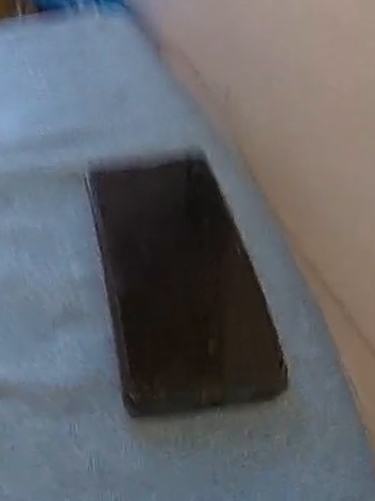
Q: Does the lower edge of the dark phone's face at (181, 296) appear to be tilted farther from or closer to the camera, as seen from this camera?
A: closer to the camera
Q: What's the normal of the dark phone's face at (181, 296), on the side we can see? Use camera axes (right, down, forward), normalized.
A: x=0.06, y=-0.73, z=-0.68
